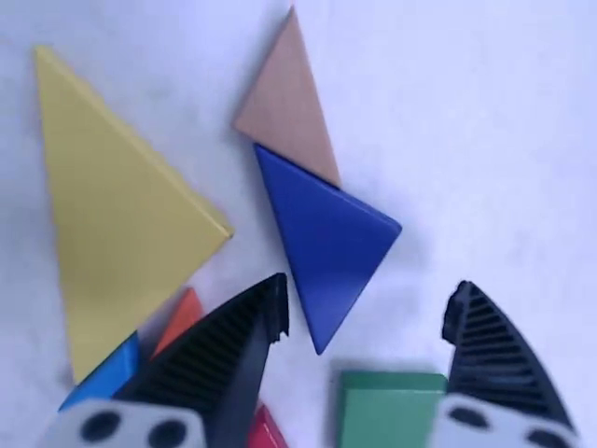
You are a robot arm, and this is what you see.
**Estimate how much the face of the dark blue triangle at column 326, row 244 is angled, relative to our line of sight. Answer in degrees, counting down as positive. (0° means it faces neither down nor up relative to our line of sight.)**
17

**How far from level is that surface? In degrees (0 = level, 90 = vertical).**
1°

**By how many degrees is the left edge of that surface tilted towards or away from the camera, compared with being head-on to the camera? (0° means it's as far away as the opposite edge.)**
towards the camera by 5°

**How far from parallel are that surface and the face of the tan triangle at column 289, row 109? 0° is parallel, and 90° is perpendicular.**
3°

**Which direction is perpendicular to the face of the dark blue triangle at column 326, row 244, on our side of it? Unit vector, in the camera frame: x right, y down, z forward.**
(0.02, 0.25, -0.97)

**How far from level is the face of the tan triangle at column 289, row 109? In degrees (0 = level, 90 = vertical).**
2°

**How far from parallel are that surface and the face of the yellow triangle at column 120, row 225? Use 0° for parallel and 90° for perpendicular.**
4°

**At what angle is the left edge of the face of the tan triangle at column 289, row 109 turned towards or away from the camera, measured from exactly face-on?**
towards the camera by 2°

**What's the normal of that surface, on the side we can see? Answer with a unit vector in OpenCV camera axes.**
(0.05, 0.28, -0.96)

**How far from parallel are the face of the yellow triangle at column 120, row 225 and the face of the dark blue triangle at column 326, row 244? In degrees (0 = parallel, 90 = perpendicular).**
4°

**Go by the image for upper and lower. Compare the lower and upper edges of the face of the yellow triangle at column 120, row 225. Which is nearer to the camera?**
the upper edge

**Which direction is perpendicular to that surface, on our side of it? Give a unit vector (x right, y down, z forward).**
(-0.02, 0.30, -0.95)

